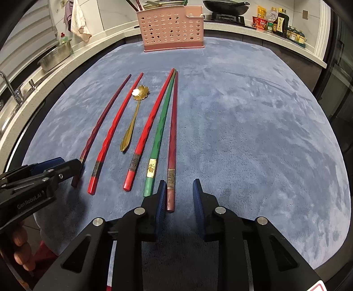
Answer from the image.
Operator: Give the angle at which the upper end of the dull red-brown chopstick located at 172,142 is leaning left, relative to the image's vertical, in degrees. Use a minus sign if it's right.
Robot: -3
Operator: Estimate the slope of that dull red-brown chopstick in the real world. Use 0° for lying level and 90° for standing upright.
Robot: 1°.
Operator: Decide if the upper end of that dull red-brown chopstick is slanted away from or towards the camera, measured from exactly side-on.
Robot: Away.
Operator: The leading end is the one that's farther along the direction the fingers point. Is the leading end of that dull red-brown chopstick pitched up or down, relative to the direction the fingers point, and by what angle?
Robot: 43° up.
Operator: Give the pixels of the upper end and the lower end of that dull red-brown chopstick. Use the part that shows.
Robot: 176,71 and 170,212
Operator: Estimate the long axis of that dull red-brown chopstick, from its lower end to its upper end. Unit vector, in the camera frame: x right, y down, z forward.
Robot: x=0.02, y=-0.83, z=0.56
